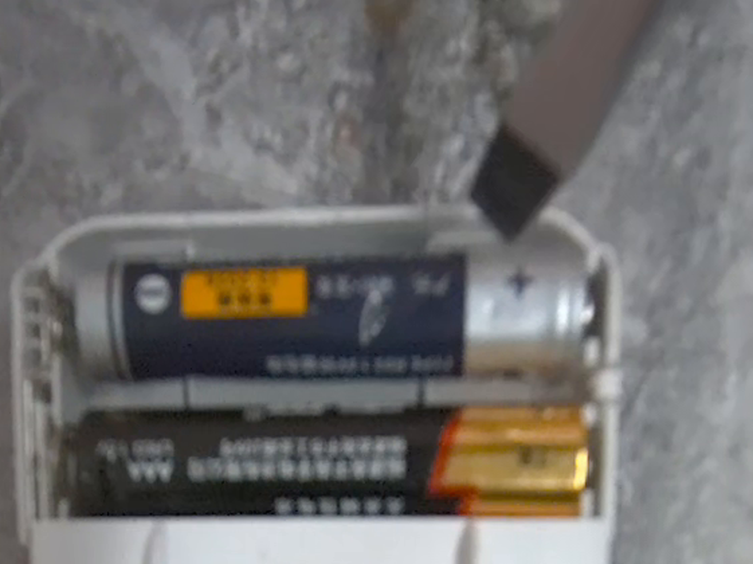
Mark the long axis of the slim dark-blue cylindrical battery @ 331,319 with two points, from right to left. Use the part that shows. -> 591,315 and 74,324
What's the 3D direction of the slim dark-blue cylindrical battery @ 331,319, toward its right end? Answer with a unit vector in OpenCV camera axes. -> x=1.00, y=0.00, z=0.04
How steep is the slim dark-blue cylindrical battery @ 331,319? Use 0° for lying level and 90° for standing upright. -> 2 degrees
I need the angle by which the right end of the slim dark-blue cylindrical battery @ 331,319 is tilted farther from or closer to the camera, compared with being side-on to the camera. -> 0 degrees
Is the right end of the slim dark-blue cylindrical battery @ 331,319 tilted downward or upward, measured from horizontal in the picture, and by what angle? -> Upward by 1 degree
